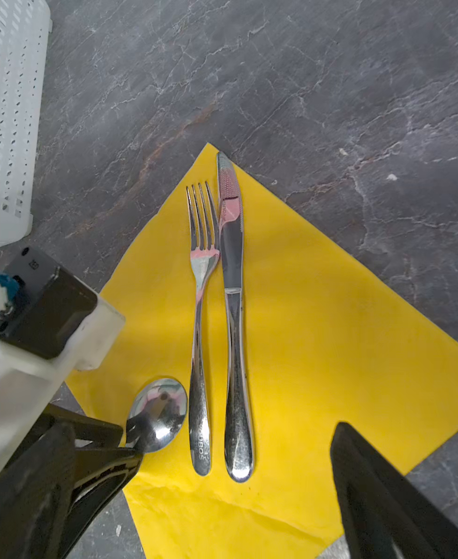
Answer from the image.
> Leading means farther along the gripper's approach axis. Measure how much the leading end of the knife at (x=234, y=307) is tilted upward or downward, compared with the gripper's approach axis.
upward by 50 deg
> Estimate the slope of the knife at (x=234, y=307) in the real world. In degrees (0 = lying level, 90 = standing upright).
1 deg
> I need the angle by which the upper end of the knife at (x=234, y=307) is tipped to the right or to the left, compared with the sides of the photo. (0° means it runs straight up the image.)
to the left by 2 deg
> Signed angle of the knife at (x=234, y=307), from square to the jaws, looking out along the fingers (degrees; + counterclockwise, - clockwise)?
1
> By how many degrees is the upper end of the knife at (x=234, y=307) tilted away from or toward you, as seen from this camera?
away from me by 8 deg
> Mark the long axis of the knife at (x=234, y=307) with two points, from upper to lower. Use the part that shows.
(x=227, y=151) and (x=240, y=482)
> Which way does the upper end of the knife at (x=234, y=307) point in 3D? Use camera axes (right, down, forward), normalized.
(-0.04, -0.98, 0.20)
